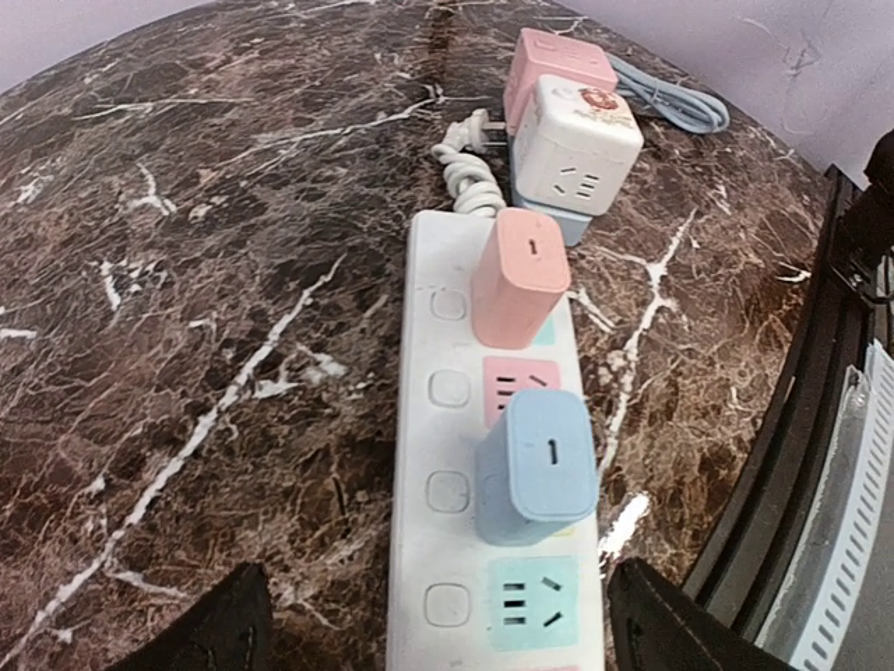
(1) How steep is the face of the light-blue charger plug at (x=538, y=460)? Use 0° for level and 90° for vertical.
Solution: 2 degrees
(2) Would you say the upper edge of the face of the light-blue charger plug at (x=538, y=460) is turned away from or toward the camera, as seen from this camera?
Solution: away
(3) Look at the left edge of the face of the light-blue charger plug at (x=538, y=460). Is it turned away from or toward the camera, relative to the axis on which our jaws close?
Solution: toward
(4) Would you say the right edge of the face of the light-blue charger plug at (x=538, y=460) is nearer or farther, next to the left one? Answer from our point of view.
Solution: farther
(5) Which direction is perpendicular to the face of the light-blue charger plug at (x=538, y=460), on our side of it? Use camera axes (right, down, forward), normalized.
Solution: [0.15, -0.55, -0.82]
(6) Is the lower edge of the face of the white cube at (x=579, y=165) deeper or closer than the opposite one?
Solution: deeper
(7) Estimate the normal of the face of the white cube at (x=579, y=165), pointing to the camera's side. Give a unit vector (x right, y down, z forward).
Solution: [-0.06, 0.82, -0.57]
